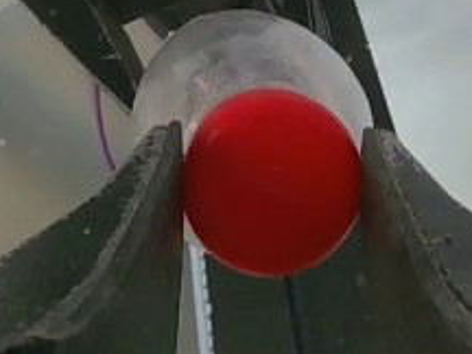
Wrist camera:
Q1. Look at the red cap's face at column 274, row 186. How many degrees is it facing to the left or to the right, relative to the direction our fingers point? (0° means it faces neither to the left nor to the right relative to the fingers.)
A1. Right by 8°.

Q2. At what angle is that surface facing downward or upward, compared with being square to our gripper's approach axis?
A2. Up by 45°.

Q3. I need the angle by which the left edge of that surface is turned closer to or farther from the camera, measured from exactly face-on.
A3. Closer by 5°.

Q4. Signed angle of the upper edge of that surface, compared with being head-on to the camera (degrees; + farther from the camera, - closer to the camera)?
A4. -15

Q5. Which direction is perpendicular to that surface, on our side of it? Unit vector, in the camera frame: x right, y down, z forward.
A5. [0.04, 0.25, -0.97]

